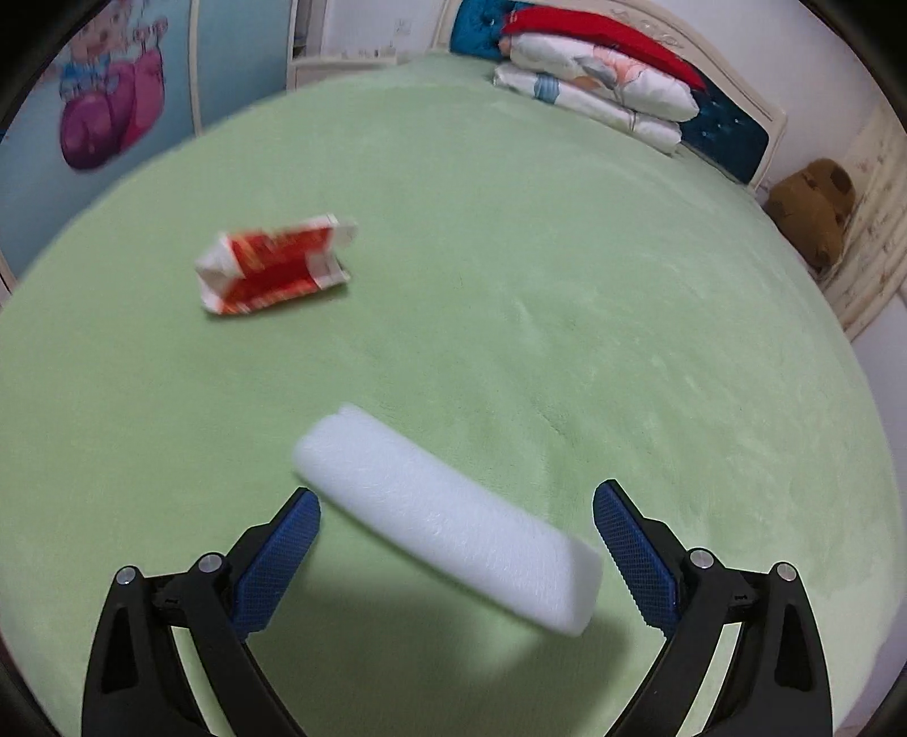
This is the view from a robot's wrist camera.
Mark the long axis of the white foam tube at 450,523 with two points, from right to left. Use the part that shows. 600,603 and 309,426
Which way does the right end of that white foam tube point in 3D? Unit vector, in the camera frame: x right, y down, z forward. [0.85, 0.49, -0.20]
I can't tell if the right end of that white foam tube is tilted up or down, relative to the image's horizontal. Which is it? Down.
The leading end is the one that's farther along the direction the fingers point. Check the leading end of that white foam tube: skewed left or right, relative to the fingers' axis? Left.
